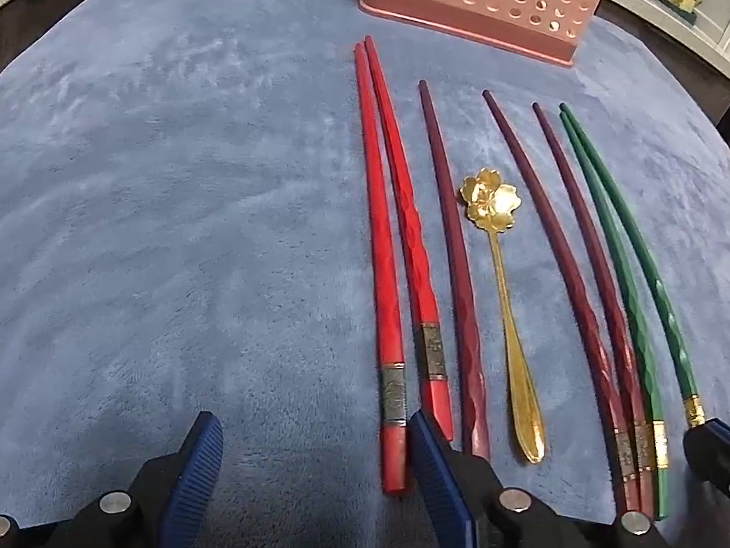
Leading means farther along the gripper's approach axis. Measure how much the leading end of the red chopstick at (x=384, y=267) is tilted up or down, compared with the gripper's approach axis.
Up by 46°.

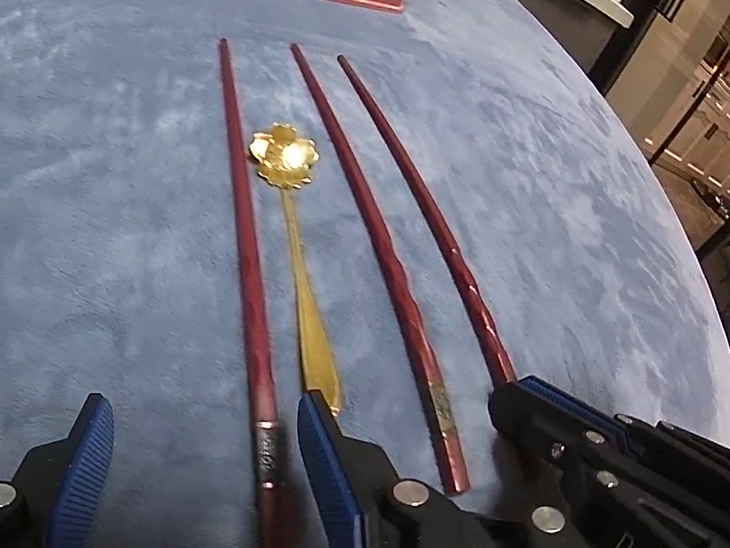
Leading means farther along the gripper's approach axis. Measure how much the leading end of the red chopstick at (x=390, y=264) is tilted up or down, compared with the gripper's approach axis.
Up by 43°.

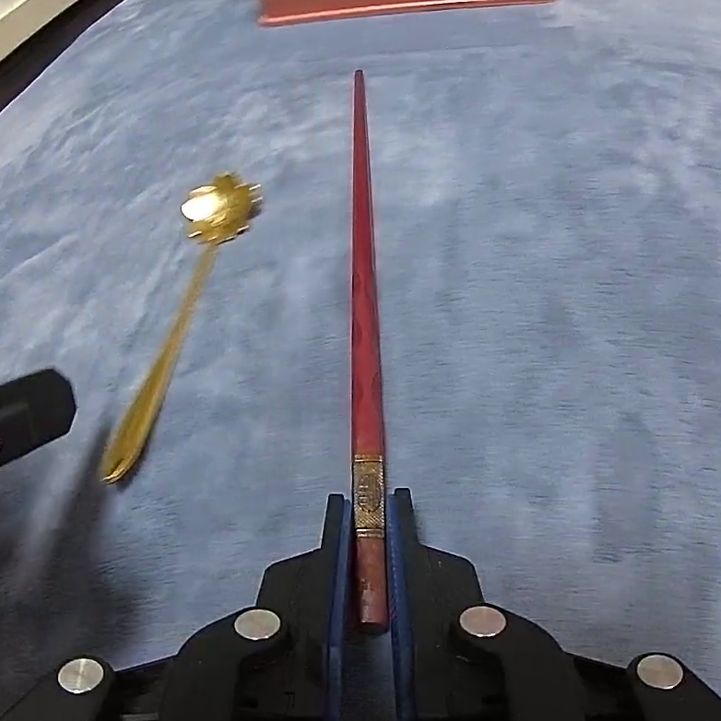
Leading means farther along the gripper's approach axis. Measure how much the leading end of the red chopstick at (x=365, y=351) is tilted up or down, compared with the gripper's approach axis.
Up by 39°.

